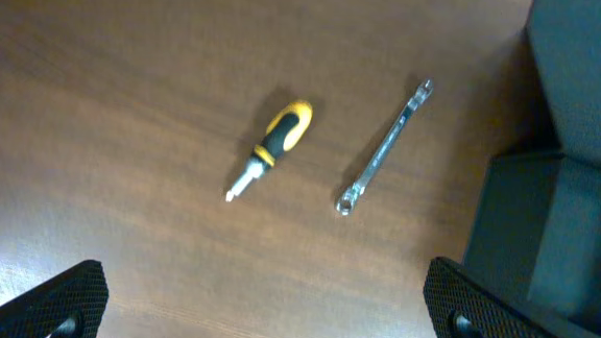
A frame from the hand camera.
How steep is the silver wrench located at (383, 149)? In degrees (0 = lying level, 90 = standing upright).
2°
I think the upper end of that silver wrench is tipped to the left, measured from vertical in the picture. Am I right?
no
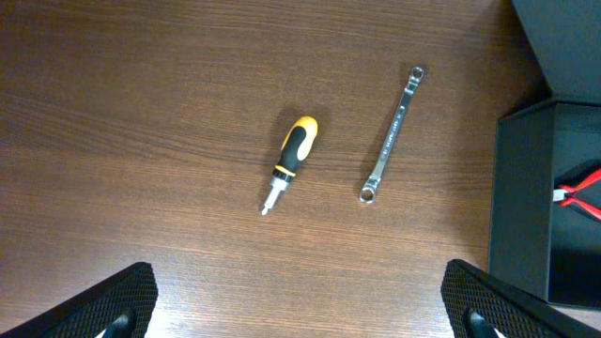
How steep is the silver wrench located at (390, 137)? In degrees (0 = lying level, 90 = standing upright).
1°
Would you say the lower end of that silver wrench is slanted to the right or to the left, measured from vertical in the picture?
left
